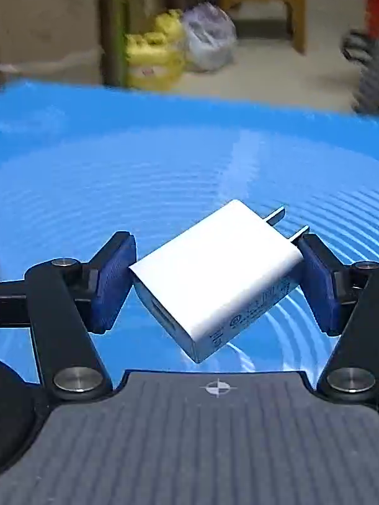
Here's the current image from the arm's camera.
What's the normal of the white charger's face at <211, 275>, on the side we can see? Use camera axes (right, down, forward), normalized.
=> [-0.12, -0.60, -0.79]
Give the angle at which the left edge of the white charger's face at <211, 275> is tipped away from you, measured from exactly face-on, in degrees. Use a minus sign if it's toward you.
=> 6
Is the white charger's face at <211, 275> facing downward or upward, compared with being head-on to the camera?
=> Up.
